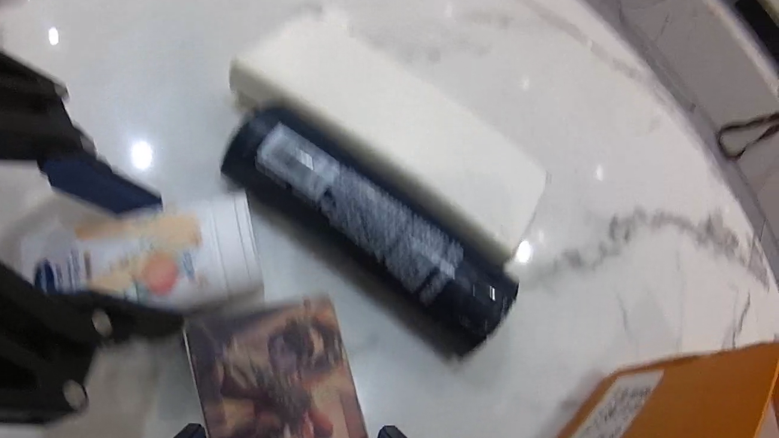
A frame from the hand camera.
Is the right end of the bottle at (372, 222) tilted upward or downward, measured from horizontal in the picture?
Down
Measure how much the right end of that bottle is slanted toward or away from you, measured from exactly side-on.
Toward by 3 deg
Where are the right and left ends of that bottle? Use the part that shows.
(497, 326) and (239, 129)
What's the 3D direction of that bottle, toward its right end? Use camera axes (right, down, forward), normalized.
[0.79, 0.61, -0.02]
